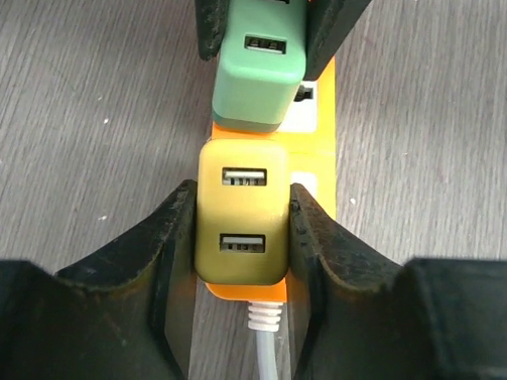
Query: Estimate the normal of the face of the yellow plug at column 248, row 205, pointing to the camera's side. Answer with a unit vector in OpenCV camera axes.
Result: (0.05, -0.08, -1.00)
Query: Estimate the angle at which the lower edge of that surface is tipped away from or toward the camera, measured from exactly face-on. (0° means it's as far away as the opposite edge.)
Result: toward the camera by 3 degrees
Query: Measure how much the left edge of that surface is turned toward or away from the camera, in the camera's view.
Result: toward the camera by 2 degrees
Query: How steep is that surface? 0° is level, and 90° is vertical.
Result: 3 degrees
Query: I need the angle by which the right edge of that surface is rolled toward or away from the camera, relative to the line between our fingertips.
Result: away from the camera by 2 degrees
